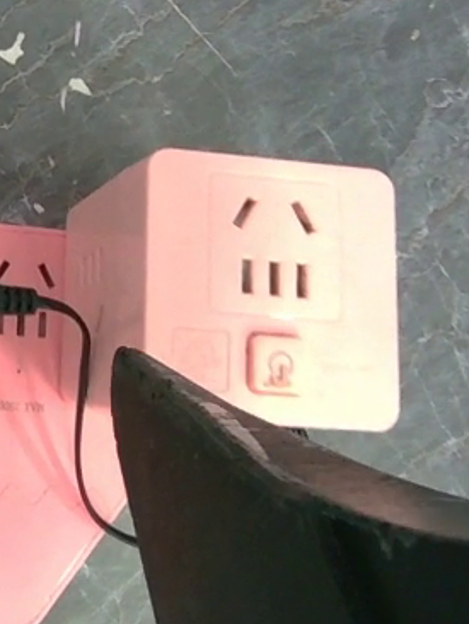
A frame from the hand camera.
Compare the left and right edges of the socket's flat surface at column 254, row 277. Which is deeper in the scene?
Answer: Right.
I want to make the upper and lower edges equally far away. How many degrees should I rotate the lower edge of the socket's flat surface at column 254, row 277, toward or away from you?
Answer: Turn it away from me by 9°.
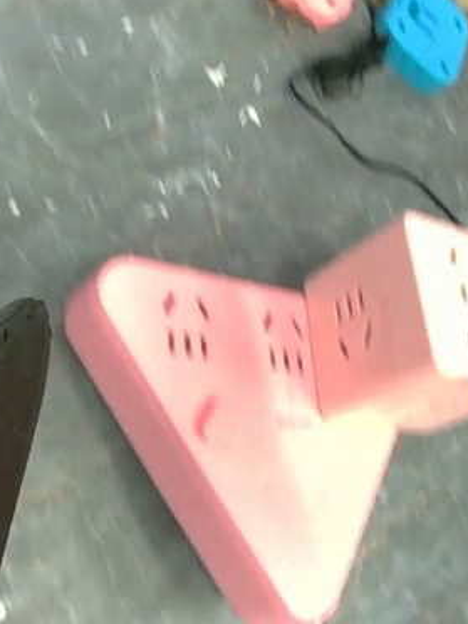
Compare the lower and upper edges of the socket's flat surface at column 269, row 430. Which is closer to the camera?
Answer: Lower.
